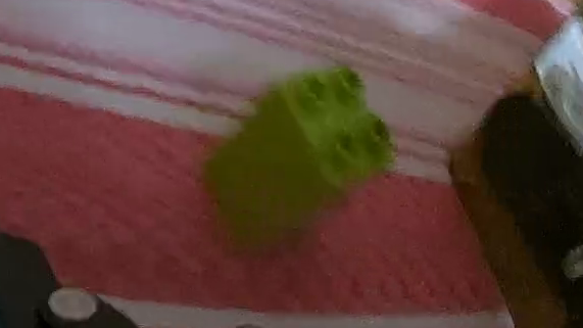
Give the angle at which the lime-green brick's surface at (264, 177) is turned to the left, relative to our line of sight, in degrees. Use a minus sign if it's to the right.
41
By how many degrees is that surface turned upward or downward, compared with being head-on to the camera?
down by 13 degrees
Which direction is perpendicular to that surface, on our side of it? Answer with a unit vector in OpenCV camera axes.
(-0.62, 0.17, -0.77)
